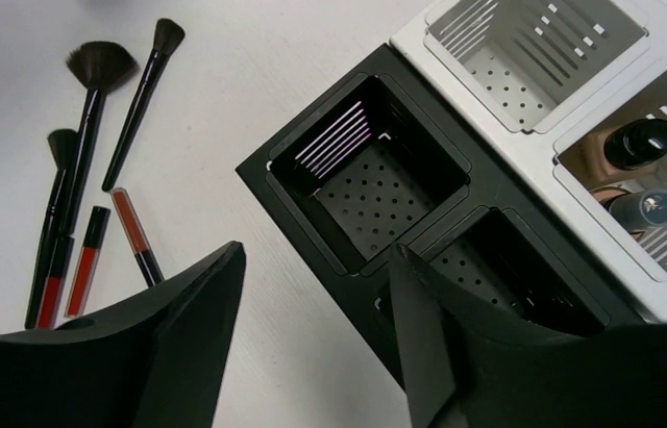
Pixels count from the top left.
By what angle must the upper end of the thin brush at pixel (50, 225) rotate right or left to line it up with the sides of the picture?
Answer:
turn it left by 11 deg
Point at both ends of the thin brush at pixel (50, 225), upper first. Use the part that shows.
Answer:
(69, 129) and (30, 328)
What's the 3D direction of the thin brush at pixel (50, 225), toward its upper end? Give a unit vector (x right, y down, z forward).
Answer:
[0.14, -0.99, 0.06]
